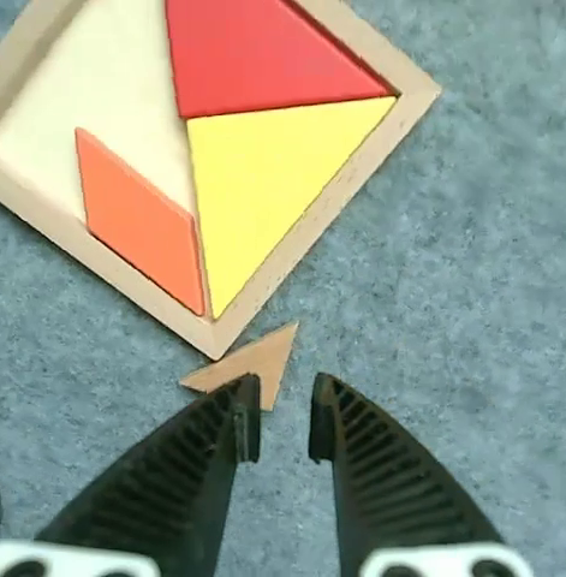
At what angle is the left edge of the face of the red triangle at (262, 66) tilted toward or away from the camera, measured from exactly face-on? away from the camera by 3°
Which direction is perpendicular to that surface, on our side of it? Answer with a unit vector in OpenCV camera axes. x=-0.02, y=0.14, z=-0.99
